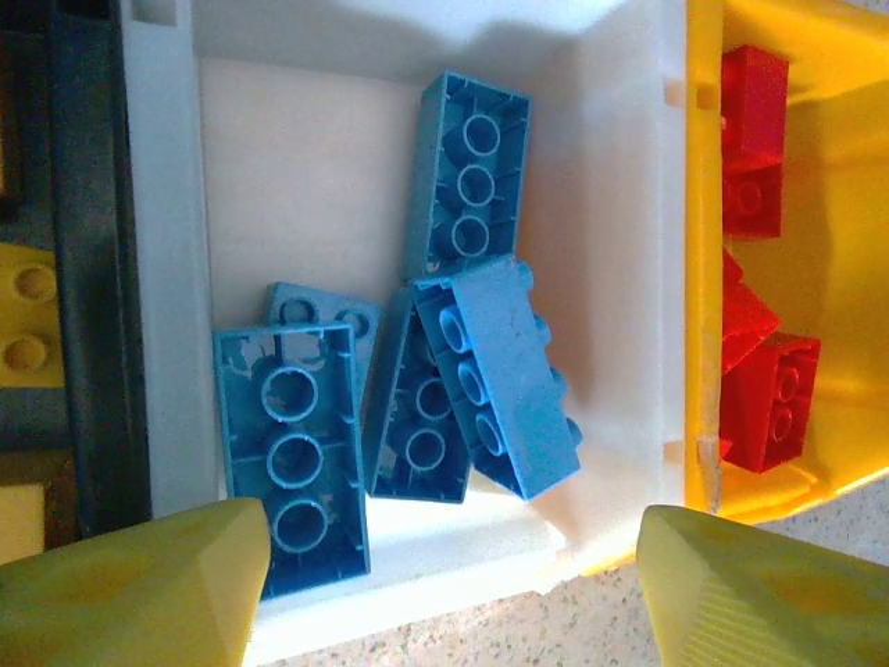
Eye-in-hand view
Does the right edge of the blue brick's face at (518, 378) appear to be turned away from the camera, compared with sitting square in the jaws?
yes
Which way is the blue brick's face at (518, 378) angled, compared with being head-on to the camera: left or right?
right
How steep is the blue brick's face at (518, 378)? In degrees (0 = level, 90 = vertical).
2°
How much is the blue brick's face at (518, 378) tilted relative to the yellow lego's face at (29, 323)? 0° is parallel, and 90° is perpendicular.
29°
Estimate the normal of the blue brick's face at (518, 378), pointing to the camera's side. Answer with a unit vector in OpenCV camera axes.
(0.36, 0.02, -0.93)
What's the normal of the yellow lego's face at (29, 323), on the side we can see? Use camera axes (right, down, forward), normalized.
(0.70, 0.27, -0.66)
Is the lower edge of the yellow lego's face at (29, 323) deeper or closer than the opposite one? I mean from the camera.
deeper
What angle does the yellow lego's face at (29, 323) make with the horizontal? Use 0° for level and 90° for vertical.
27°
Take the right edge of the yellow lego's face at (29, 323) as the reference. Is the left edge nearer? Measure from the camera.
yes
